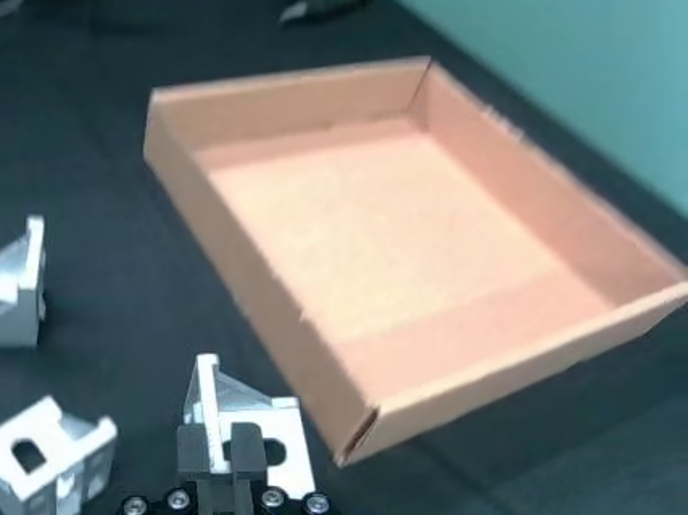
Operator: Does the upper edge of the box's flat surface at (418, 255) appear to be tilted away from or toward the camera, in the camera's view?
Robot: Away.
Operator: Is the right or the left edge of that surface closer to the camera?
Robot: Left.
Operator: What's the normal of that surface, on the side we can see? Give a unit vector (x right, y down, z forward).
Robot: x=0.34, y=-0.66, z=-0.67
